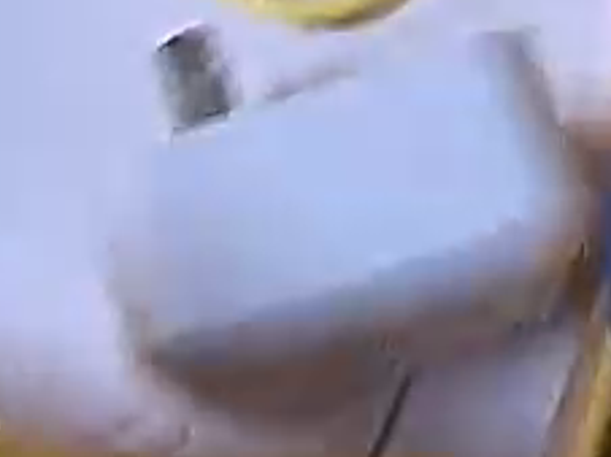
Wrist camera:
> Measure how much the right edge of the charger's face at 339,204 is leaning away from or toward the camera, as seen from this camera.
Toward the camera by 6 deg
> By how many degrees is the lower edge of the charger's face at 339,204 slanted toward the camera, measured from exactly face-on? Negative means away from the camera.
11
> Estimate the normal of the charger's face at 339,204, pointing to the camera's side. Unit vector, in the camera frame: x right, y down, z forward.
x=-0.12, y=-0.18, z=-0.98
